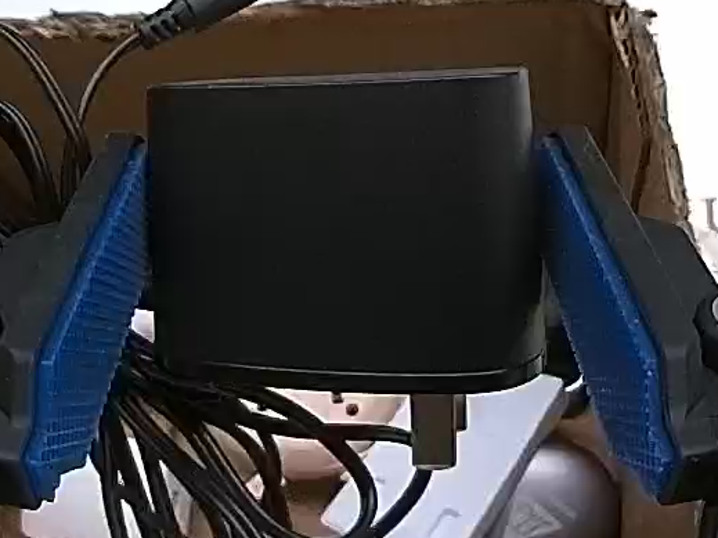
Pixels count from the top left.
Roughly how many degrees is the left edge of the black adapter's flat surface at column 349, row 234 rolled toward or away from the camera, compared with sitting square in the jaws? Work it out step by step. Normal (right, down, forward): (-0.17, 0.12, -0.98)
Line between the fingertips: (1.00, 0.00, 0.02)
Result: Away by 11°.
